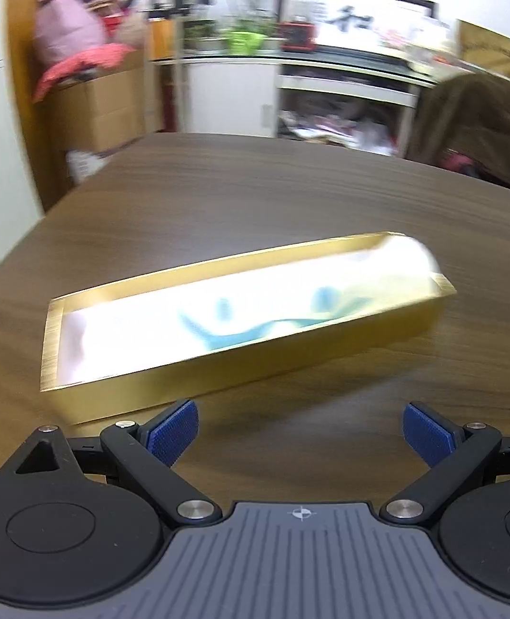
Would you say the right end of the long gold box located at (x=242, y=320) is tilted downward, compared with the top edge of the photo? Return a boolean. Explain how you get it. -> Ends: right (x=452, y=274); left (x=34, y=369)
Result: false
